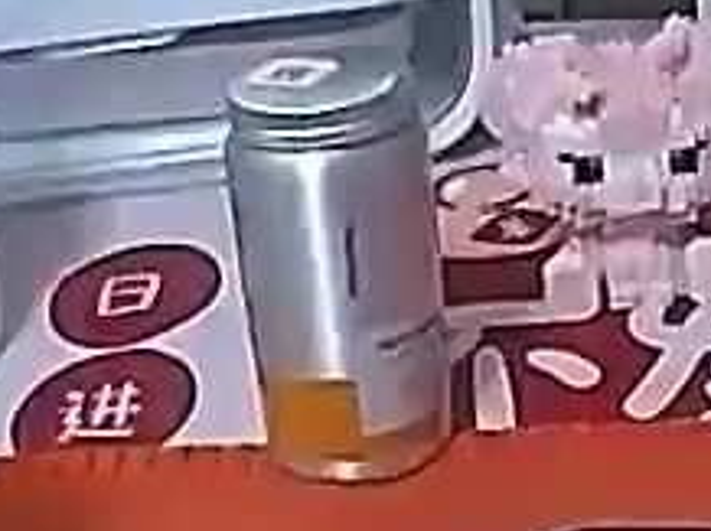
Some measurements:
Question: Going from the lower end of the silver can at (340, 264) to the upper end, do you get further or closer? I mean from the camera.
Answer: Closer.

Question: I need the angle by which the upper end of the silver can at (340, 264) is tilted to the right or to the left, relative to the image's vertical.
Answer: To the left by 5 degrees.

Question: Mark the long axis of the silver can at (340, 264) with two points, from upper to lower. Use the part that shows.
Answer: (322, 49) and (359, 479)

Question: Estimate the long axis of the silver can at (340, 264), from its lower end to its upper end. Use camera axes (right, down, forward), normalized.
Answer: x=-0.08, y=-0.92, z=-0.39

